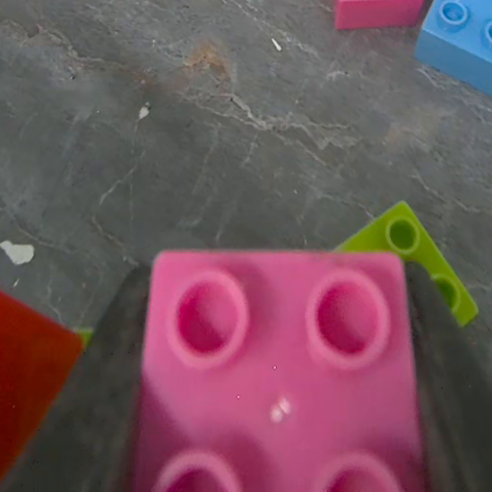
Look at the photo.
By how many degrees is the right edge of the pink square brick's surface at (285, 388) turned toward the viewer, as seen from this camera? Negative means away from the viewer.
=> 1
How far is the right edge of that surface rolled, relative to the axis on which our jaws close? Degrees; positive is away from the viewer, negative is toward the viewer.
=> -2
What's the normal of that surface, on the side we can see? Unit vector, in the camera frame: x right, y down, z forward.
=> [-0.08, -0.16, -0.98]
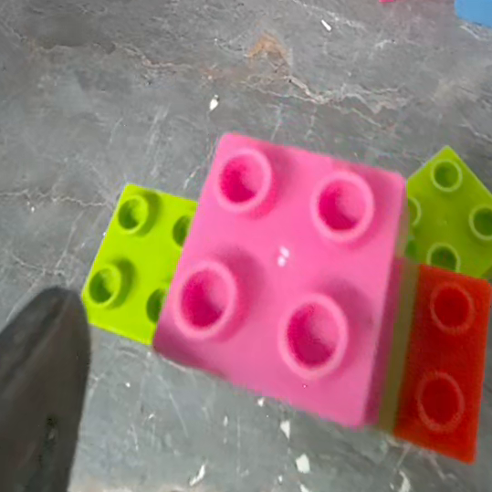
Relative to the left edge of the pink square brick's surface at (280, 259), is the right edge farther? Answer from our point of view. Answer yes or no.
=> no
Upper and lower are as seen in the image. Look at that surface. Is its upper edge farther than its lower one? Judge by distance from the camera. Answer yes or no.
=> yes
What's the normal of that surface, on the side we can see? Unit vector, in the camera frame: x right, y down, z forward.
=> [-0.25, -0.19, -0.95]
